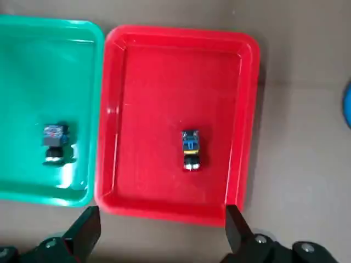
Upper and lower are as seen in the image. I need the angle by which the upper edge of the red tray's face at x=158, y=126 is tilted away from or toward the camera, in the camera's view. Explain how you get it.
Normal (right, down, forward): x=-0.06, y=0.05, z=-1.00
Result: 1 deg toward

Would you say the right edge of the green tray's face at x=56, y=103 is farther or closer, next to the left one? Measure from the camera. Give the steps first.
Normal (right, down, forward): x=-0.07, y=0.05, z=-1.00
Result: Closer

